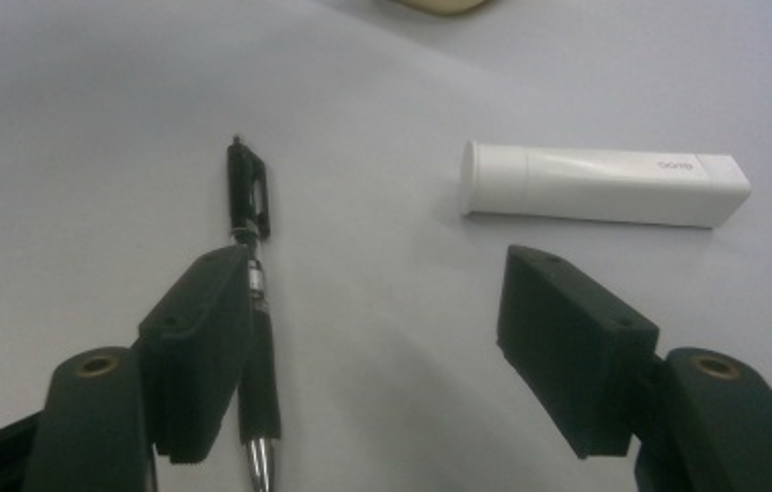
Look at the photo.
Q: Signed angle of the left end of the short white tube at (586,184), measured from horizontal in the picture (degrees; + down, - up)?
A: -4
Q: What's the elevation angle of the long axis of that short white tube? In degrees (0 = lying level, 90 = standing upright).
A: 4 deg.
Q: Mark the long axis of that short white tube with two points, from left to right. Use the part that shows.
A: (460,176) and (750,195)
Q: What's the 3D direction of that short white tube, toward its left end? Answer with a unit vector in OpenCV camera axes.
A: (-1.00, -0.08, -0.05)
